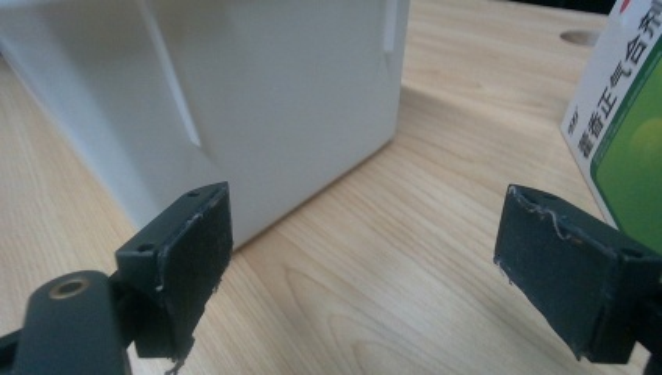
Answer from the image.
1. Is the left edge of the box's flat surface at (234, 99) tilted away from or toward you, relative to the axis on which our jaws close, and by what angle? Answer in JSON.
{"direction": "toward", "degrees": 45}
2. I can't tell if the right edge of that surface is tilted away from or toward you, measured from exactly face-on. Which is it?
away
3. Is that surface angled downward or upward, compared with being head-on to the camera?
down
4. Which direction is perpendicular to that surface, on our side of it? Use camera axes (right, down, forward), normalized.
(0.70, 0.47, -0.53)
